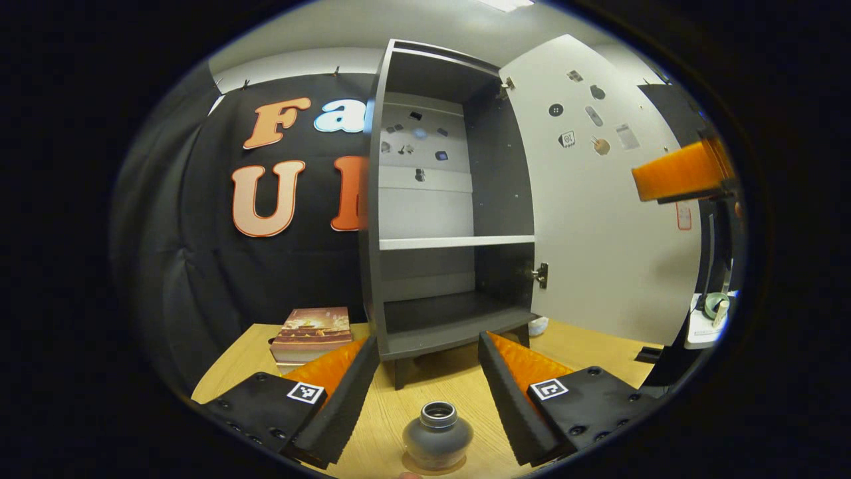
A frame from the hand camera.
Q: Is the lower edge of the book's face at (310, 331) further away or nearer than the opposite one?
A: nearer
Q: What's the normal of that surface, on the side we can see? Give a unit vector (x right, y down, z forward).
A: x=-0.01, y=-1.00, z=-0.04
